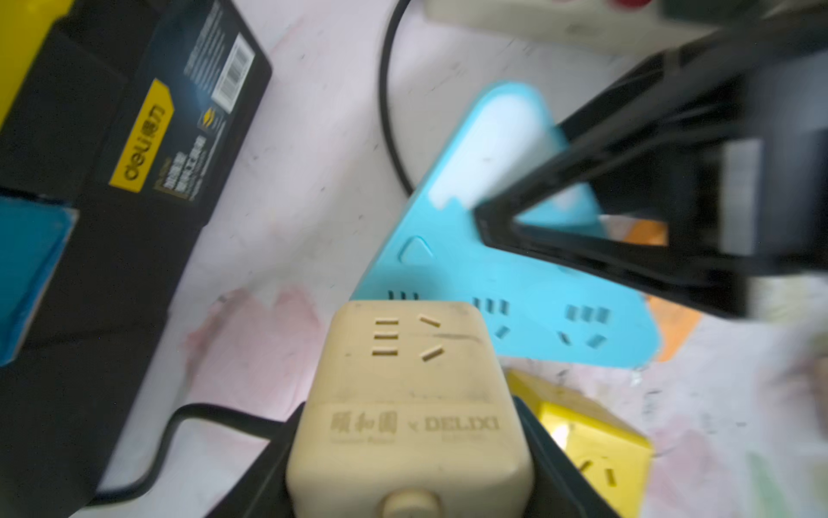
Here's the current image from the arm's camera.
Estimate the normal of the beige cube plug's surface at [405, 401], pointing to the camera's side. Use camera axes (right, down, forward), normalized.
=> x=0.03, y=-0.87, z=-0.49
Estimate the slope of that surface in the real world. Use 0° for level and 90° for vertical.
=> 57°.
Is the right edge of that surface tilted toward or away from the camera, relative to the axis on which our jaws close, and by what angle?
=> 1° away.
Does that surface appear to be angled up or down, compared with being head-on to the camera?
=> Up.
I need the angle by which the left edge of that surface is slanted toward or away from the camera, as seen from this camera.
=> 1° toward.
